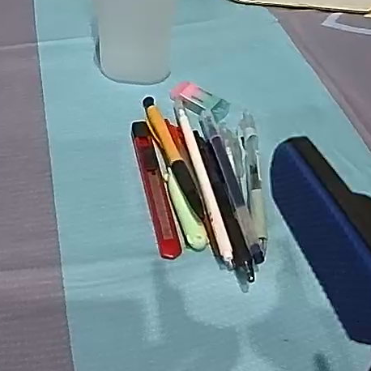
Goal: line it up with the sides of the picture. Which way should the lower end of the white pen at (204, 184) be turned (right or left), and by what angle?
Turn it left by 18°.
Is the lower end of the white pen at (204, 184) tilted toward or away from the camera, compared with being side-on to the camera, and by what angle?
Toward by 40°.
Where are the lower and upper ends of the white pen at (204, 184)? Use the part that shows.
(229, 265) and (177, 103)
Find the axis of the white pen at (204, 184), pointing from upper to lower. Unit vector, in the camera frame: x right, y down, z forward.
(0.22, 0.75, -0.63)
